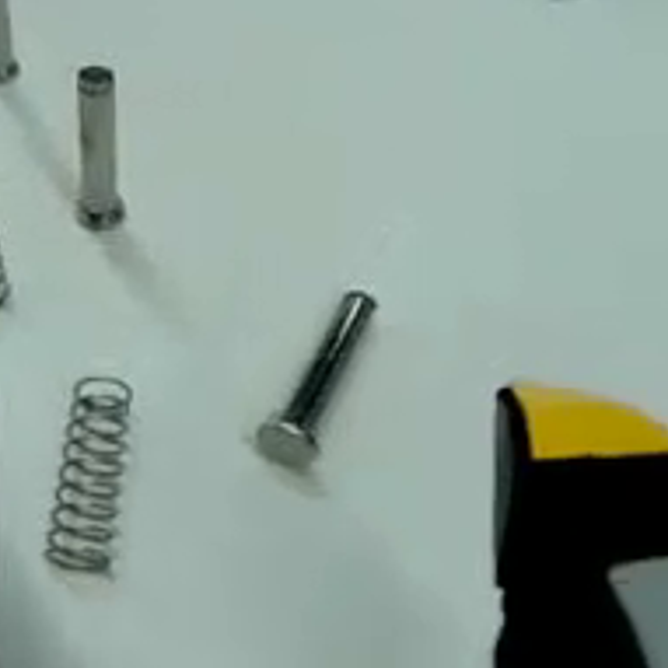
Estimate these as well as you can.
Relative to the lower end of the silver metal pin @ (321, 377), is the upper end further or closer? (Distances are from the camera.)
Further
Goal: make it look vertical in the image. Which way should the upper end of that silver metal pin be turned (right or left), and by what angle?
Turn it left by 28°
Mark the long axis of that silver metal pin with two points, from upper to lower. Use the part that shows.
(365, 291) and (275, 462)
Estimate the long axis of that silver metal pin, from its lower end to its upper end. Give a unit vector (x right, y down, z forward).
(0.34, -0.66, 0.67)
